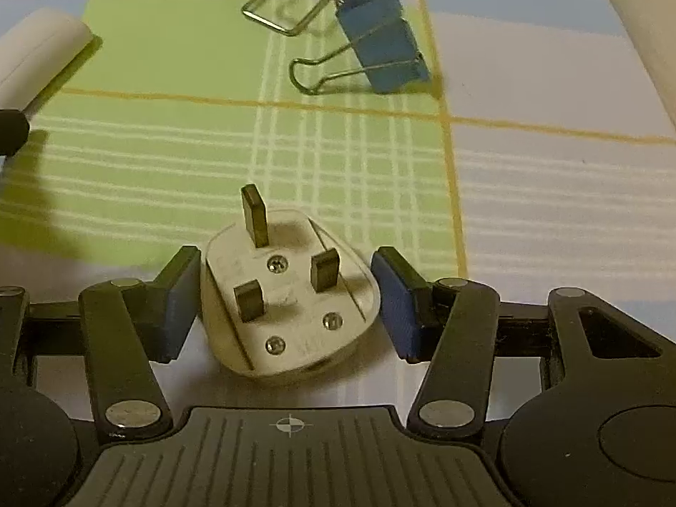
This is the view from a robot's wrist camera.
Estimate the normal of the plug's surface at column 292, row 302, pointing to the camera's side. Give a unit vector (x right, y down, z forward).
[0.06, -0.46, -0.88]

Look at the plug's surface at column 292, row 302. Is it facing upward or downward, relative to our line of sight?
Up.

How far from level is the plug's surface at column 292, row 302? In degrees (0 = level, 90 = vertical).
2°.

